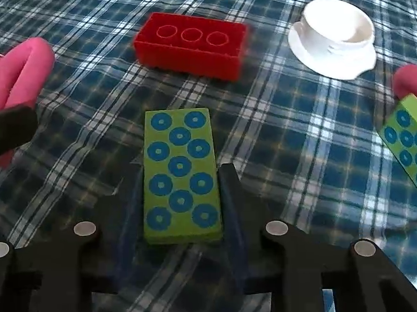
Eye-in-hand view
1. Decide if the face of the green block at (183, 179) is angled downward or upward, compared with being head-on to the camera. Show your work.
Normal (right, down, forward): [0.03, -0.47, -0.88]
Result: Up.
